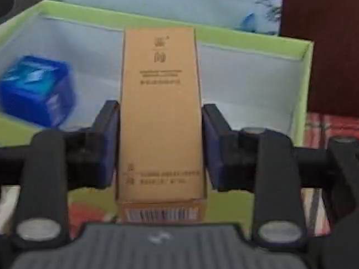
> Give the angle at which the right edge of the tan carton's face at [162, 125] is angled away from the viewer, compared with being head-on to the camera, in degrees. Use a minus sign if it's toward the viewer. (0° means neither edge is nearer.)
-5
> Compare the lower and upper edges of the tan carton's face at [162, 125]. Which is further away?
Upper
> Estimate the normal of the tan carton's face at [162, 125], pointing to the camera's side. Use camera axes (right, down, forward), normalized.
(-0.04, -0.52, -0.85)
